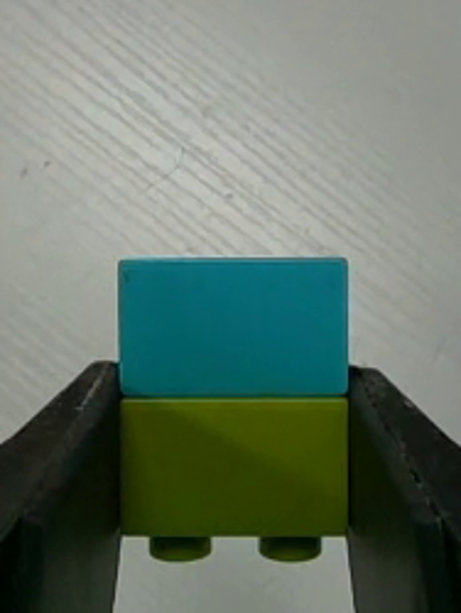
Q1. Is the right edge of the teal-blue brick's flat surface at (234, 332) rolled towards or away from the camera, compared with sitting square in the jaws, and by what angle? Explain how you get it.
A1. Normal (right, down, forward): (-0.01, -0.03, -1.00)
Line between the fingertips: (1.00, -0.01, -0.02)
Result: 1 degree away.

